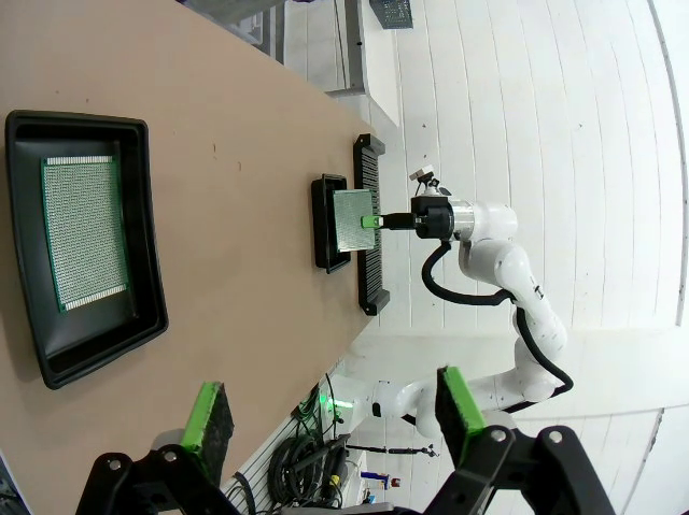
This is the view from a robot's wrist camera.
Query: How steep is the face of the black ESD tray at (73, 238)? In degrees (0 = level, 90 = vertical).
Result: 1°
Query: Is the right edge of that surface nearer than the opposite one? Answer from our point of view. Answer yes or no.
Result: No
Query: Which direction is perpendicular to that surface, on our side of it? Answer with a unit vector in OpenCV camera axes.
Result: (0.95, -0.01, -0.30)
